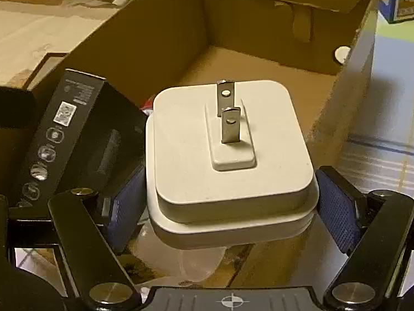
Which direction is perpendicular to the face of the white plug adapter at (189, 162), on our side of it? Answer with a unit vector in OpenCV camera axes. x=-0.04, y=-0.61, z=-0.79
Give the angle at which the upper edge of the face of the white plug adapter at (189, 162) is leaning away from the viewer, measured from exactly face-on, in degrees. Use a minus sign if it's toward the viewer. 37
